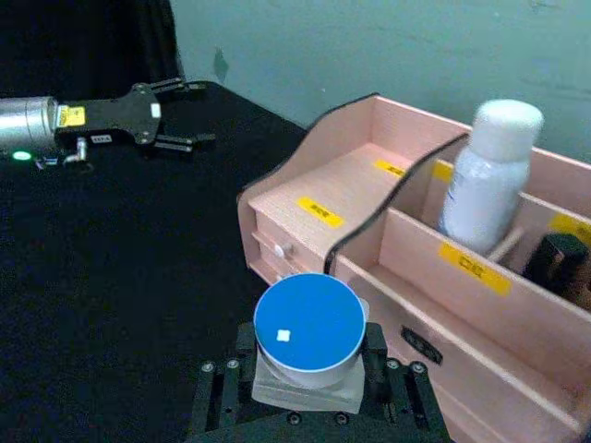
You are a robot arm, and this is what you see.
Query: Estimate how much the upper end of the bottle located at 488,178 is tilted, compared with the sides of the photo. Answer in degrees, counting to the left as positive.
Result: -17
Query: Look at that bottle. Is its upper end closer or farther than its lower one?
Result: closer
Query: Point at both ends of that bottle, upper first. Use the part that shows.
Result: 512,100 and 465,249
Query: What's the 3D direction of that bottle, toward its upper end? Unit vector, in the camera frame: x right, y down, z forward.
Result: x=-0.01, y=-0.83, z=-0.56
